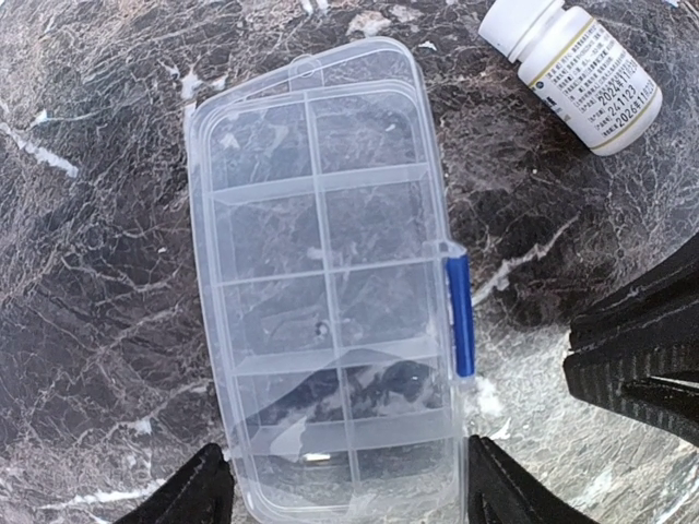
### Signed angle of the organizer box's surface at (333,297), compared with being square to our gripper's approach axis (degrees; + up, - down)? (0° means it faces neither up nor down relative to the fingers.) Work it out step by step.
Normal (right, down, forward): x=-0.03, y=0.00, z=-1.00
Fingers: x=-0.02, y=-0.40, z=0.92
Result: 23

